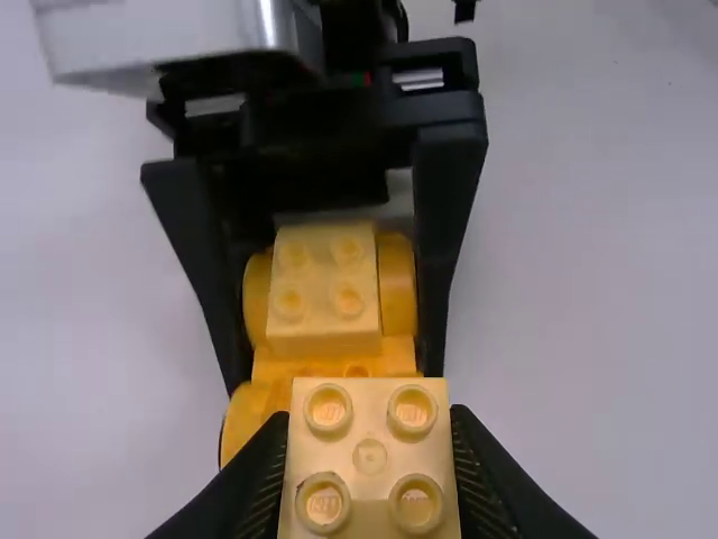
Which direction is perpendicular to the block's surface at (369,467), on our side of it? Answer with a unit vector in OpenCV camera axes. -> [-0.05, -0.55, -0.84]
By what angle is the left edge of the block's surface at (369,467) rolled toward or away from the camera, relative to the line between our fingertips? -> 2 degrees away
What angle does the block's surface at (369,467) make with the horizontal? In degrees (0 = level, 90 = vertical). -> 1 degree
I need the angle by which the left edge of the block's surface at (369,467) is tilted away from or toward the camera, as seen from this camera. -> 2 degrees away
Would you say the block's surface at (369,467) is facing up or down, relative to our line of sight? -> Up
